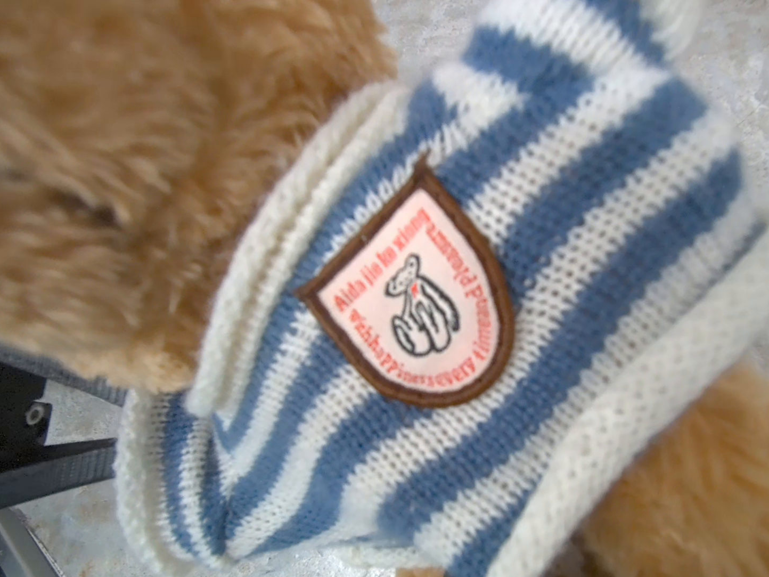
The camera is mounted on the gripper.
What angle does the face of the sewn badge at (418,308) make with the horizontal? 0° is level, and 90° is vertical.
29°
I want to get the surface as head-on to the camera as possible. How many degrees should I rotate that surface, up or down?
turn it up by 5°
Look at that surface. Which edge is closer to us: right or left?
right
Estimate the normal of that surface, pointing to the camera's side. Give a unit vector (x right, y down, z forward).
(-0.44, 0.03, -0.90)
